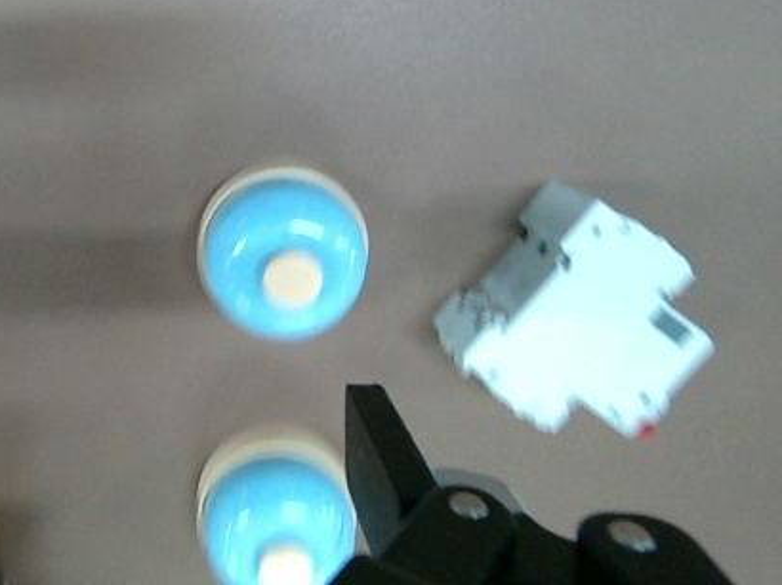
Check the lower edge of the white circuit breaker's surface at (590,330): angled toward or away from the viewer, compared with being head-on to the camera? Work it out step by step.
Normal (right, down, forward): x=0.22, y=0.36, z=-0.91
Result: Away.
